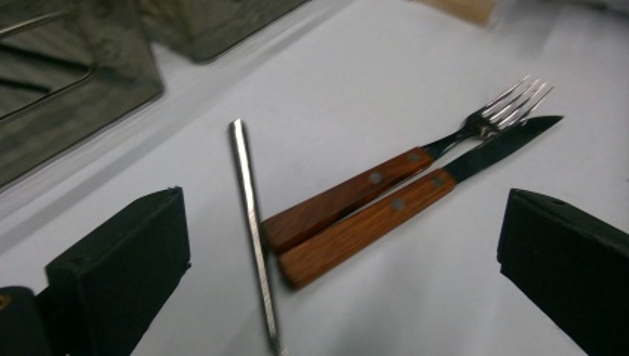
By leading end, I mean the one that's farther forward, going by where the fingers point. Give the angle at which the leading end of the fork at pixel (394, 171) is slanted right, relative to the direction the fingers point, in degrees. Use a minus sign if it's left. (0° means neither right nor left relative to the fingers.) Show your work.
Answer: Ends: right (550, 86); left (265, 240)
Axis, left to right (right, down, forward): x=0.81, y=-0.39, z=0.44
Fingers: x=0.00, y=-0.30, z=0.95
Result: 56
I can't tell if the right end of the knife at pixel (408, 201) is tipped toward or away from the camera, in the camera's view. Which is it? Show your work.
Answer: Ends: right (557, 112); left (283, 274)
Axis, left to right (right, down, forward): x=0.82, y=-0.38, z=0.42
Result: Away
